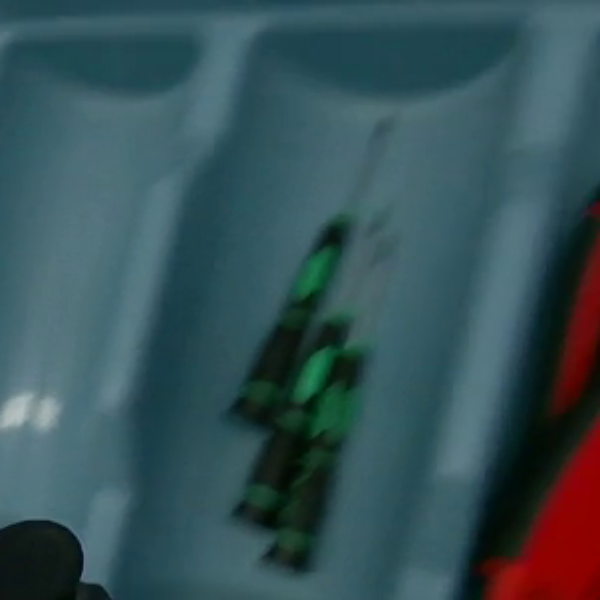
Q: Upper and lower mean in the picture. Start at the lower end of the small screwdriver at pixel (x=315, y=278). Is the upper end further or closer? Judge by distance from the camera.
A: Further.
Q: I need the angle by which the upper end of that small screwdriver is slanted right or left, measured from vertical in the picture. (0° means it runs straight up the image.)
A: Right by 26 degrees.
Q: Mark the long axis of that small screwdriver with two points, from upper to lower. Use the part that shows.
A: (x=394, y=117) and (x=245, y=419)
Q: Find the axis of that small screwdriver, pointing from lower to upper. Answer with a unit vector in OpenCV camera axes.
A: x=0.39, y=-0.86, z=0.34
